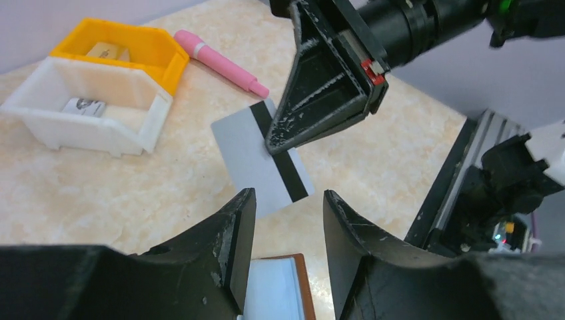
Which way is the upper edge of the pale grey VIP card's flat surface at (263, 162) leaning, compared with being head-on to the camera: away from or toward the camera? Away
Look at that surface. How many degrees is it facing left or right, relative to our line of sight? Left by 9°
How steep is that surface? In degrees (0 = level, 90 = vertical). 26°
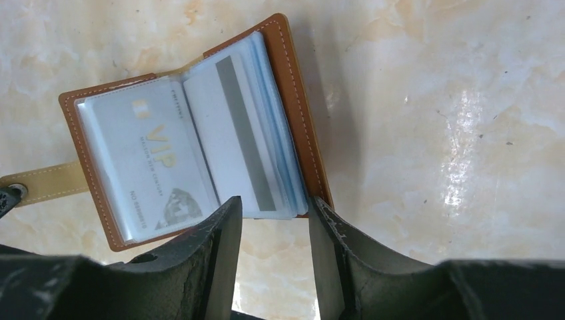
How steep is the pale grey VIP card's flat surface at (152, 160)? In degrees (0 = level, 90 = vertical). 30°
